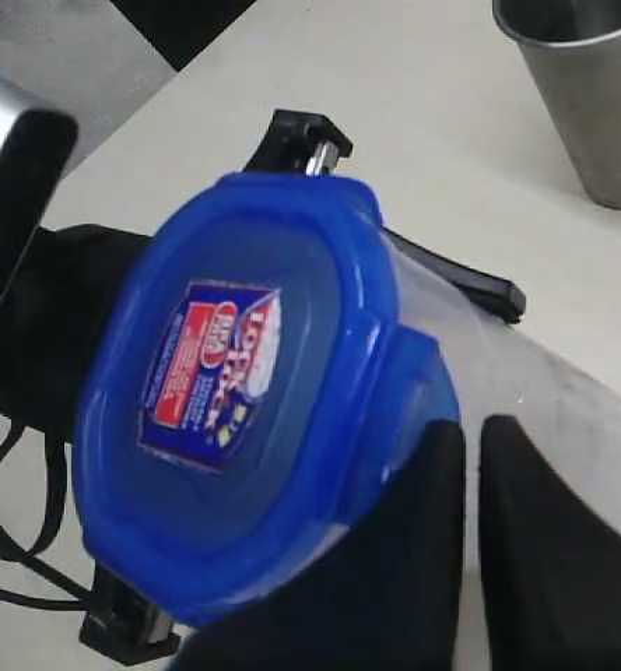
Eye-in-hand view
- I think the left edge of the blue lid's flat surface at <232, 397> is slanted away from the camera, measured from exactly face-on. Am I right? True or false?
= True.
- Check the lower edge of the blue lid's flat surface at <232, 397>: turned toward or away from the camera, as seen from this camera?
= Toward.
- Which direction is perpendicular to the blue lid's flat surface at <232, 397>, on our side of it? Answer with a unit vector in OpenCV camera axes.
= (-0.70, -0.25, -0.67)
